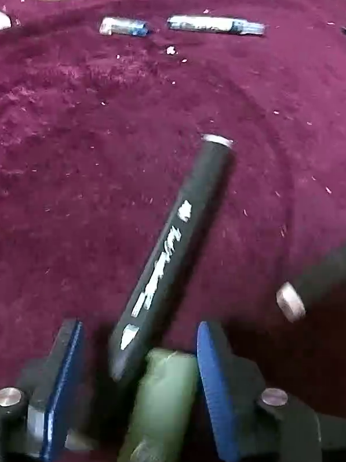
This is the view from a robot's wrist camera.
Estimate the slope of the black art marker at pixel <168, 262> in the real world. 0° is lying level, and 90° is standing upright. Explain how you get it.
Ends: upper <221, 136>; lower <112, 386>
Axis, lower to upper (right, down, forward): [0.37, -0.83, 0.43]
Up: [0.05, -0.42, -0.90]
Result: 1 degree
